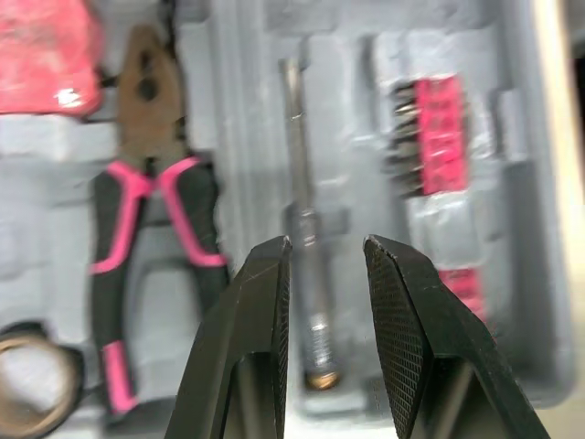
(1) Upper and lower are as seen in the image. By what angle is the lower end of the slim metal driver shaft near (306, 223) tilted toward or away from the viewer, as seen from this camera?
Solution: Toward by 1 degree
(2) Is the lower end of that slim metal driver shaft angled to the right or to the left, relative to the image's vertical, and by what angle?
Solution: Right by 6 degrees
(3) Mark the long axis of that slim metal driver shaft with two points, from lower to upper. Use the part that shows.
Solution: (323, 389) and (289, 58)
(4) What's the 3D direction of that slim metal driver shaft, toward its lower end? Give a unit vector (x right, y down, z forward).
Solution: (0.10, 0.99, -0.02)
